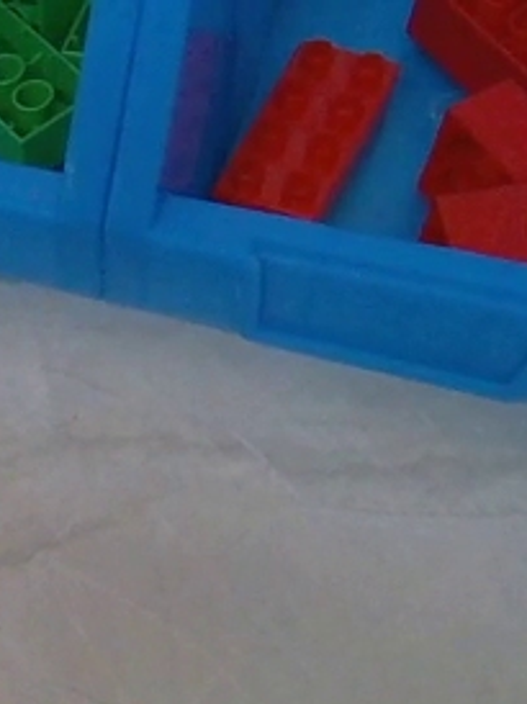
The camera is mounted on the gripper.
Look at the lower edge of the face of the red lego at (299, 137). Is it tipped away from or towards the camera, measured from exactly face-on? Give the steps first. Normal (right, down, forward): x=0.21, y=-0.50, z=-0.84
Result: towards
